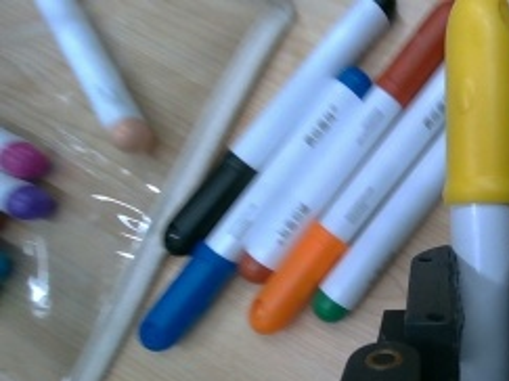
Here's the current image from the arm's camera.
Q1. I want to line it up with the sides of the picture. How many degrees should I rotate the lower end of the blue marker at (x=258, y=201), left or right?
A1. turn it 37 degrees right

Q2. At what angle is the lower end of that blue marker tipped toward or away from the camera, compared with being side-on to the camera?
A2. 9 degrees away

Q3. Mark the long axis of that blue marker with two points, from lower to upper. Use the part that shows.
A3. (x=146, y=348) and (x=359, y=68)

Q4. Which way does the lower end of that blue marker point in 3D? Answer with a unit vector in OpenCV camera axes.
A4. (-0.58, 0.80, 0.13)

